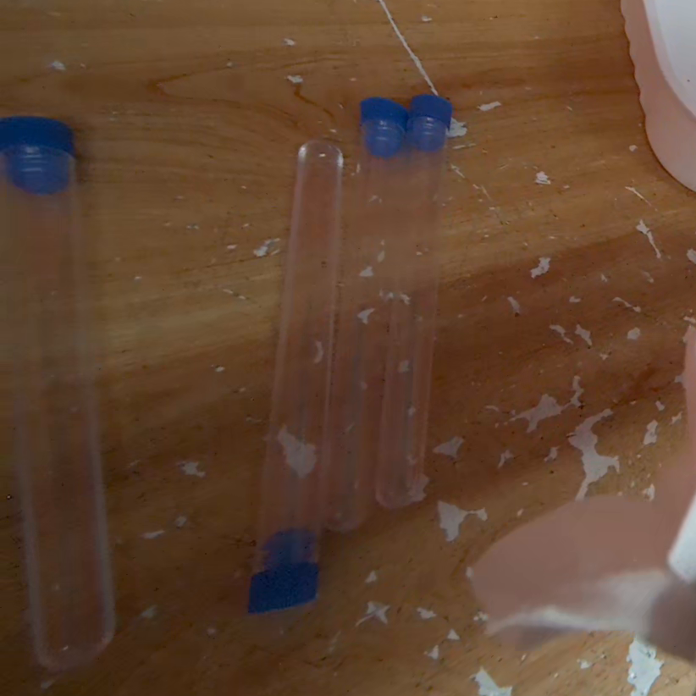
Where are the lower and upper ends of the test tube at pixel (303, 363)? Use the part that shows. (281, 609) and (323, 140)
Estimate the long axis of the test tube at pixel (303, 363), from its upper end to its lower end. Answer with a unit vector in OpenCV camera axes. x=-0.01, y=0.94, z=-0.33
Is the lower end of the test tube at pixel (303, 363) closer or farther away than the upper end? closer
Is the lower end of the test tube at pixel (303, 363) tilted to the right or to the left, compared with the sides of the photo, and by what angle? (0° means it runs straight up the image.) 5 degrees left
